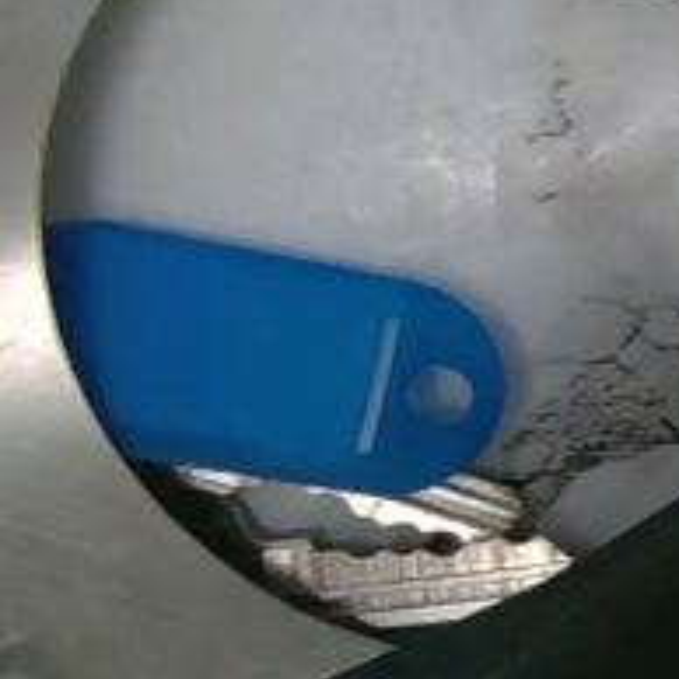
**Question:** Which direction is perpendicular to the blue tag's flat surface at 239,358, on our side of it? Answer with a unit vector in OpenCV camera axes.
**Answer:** (-0.32, 0.06, -0.94)

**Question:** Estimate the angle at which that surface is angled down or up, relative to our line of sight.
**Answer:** Down by 4°.

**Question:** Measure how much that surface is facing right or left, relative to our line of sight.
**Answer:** Left by 22°.

